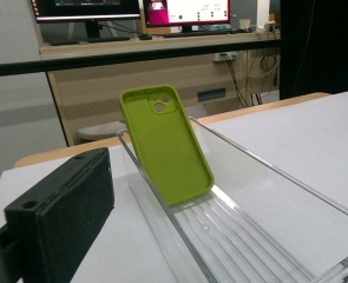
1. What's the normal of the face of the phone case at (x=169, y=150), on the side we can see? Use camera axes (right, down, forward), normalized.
x=0.14, y=-0.43, z=-0.89
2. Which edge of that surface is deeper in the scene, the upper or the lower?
upper
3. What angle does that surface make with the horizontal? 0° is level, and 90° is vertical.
43 degrees
